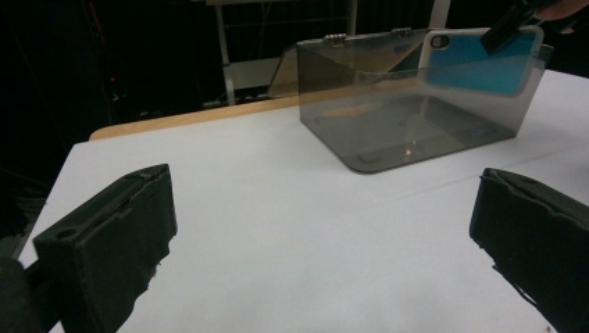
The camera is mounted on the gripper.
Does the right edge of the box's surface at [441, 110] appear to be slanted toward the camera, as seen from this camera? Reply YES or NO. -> NO
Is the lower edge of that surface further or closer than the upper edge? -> Further.
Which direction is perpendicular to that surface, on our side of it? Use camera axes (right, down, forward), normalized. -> [0.35, 0.51, -0.79]
